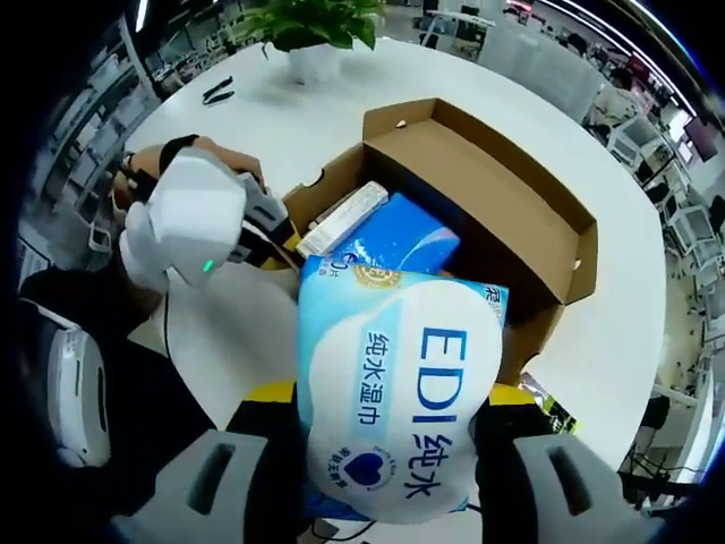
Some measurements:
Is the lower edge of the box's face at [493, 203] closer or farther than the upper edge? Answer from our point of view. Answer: Closer.
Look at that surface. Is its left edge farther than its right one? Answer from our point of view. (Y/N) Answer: N
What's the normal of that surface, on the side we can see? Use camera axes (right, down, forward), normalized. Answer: [0.11, -0.47, -0.88]
